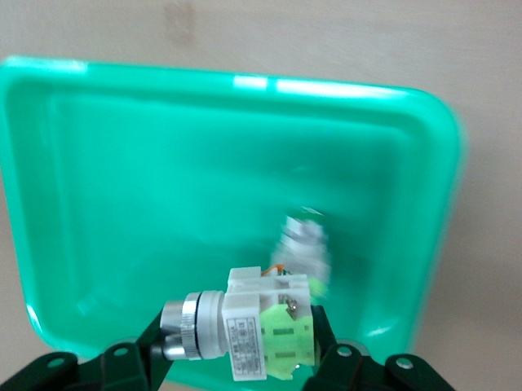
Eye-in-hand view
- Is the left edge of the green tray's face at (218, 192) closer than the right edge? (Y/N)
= N
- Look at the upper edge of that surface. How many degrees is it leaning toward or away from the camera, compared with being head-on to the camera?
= Toward by 19 deg.
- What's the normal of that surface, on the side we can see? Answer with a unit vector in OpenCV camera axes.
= x=-0.22, y=0.31, z=-0.93
